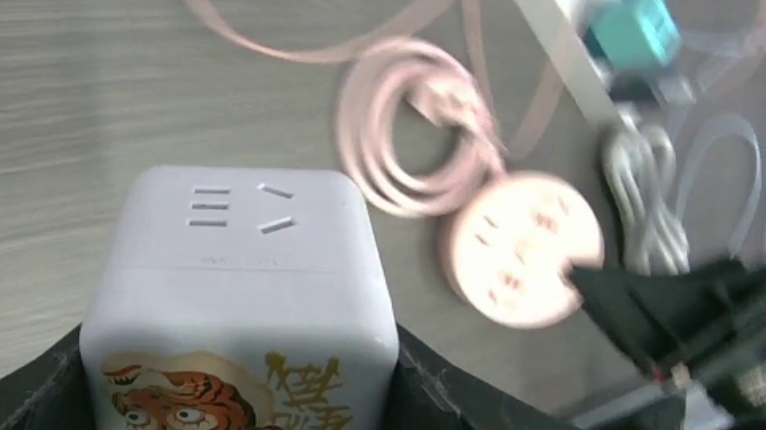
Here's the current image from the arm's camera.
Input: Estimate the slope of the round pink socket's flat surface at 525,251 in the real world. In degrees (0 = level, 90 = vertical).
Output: 25 deg.
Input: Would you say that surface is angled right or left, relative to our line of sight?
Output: Right.
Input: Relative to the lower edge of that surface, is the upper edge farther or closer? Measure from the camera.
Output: Closer.
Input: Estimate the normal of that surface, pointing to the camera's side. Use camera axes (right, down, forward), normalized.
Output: [0.25, 0.10, -0.96]
